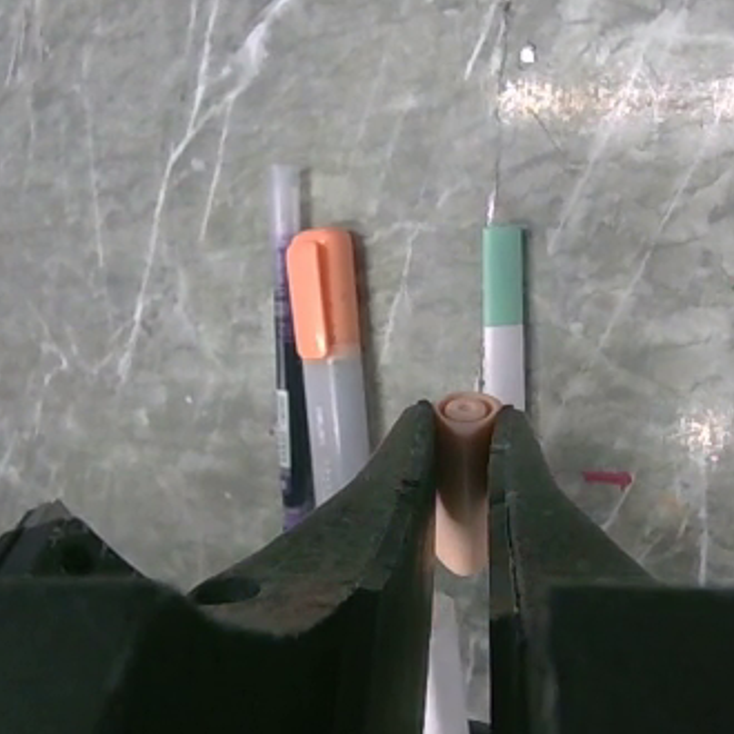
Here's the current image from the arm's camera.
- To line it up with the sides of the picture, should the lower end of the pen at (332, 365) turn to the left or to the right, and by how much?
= turn it to the left by 4 degrees
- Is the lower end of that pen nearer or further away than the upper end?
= further away
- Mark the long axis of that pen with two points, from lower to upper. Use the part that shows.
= (341, 501) and (322, 229)
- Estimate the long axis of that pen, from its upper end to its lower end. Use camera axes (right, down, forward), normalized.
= [0.06, 0.98, 0.18]
